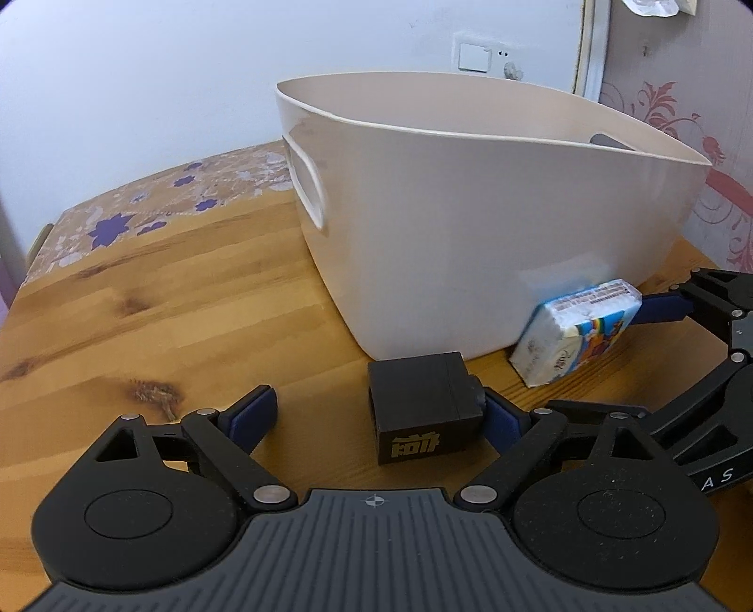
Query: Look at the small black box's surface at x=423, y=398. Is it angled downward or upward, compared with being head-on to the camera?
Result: Up.
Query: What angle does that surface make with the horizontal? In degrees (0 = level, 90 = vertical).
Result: 2 deg.
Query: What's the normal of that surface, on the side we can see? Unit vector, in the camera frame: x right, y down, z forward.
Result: [-0.03, -0.73, -0.68]
